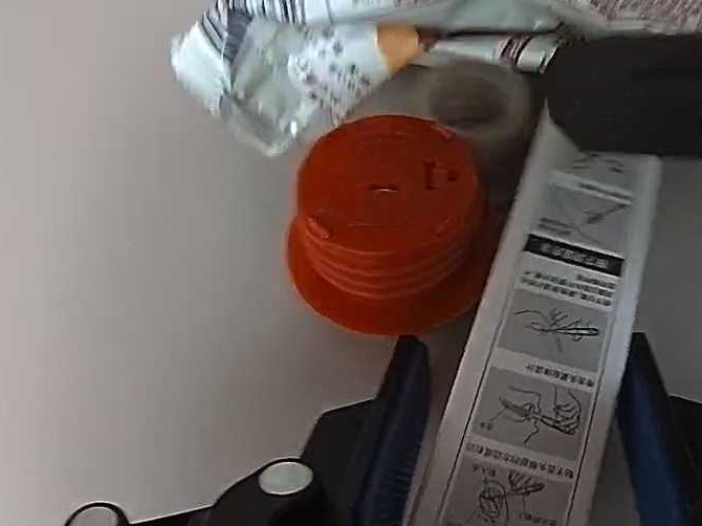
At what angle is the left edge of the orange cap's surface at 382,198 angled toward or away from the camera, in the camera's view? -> away by 7°
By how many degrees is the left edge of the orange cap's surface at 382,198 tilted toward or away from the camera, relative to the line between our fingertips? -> toward by 4°
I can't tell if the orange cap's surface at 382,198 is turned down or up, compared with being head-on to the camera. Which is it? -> up
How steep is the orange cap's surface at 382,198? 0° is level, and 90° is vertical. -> 3°
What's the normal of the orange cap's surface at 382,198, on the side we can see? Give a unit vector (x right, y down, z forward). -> x=-0.14, y=-0.49, z=-0.86
